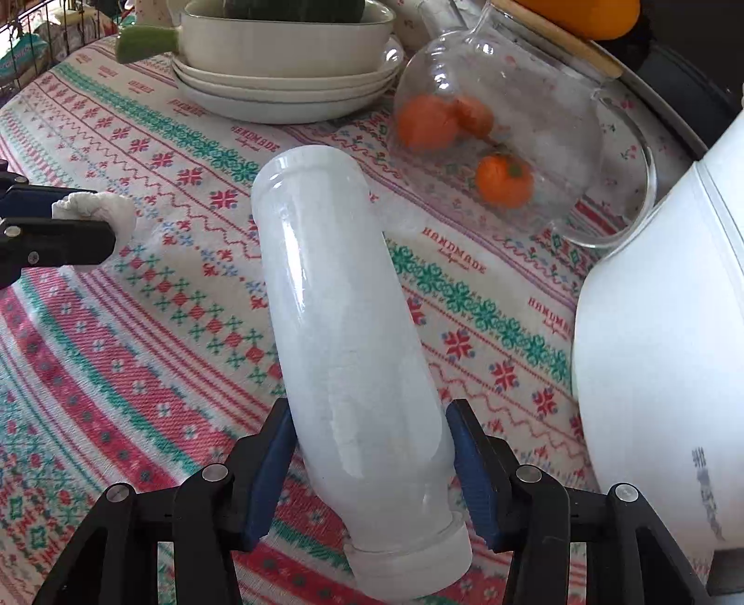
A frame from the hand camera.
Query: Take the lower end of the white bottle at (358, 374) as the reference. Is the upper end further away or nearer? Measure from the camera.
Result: Further away.
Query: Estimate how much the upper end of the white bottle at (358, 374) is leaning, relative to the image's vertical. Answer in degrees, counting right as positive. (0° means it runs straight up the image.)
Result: -17
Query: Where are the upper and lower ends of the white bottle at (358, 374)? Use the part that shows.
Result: (294, 149) and (431, 593)
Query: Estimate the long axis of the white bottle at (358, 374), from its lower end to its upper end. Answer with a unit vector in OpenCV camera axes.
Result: [-0.30, -0.89, 0.34]
